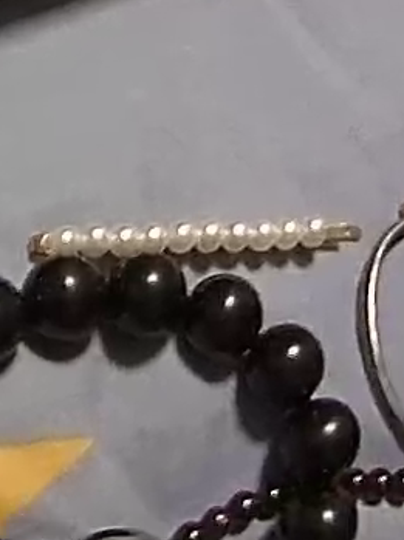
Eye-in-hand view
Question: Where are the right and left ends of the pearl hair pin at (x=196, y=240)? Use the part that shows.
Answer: (x=361, y=233) and (x=28, y=243)

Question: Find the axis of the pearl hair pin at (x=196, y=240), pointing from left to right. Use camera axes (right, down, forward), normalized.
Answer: (0.93, -0.01, 0.37)

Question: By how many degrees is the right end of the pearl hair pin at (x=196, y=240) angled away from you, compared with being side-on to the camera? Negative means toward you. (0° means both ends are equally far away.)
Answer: 22

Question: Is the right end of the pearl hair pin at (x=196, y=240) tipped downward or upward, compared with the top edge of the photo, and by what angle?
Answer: Upward by 2 degrees

